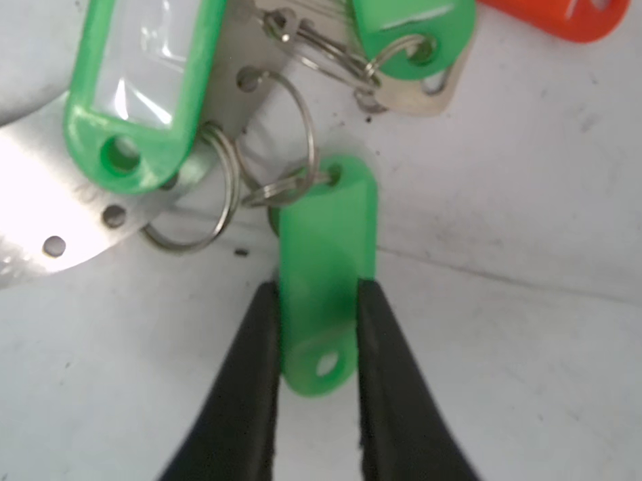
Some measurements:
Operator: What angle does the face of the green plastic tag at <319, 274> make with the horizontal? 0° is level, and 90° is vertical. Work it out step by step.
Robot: Normal (right, down, forward): [0.21, 0.45, -0.87]
Up: [0.15, 0.50, -0.85]
Result: 5°
